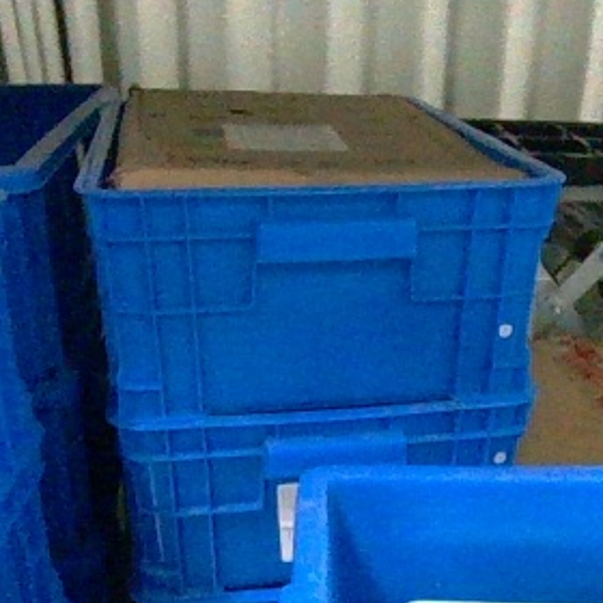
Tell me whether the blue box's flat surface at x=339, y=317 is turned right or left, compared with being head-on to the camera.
right
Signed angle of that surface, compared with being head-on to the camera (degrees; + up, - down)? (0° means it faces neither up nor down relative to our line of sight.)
-20
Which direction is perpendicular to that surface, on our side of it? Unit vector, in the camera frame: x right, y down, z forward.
(0.18, 0.31, -0.93)
